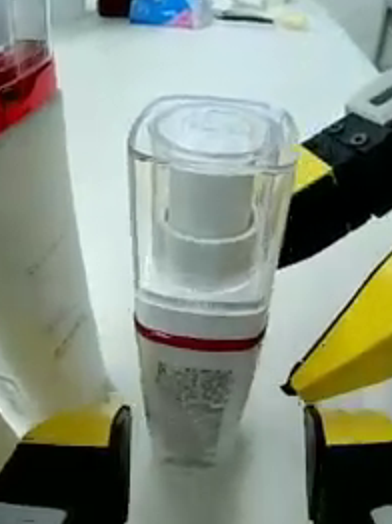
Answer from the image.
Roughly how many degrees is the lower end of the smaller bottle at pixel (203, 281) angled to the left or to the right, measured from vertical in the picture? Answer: To the left by 2°
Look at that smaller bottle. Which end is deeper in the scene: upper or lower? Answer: The lower end
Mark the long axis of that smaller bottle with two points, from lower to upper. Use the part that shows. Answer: (197, 464) and (209, 97)
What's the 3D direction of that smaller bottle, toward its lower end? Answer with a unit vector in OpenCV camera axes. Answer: [-0.02, 0.85, 0.53]
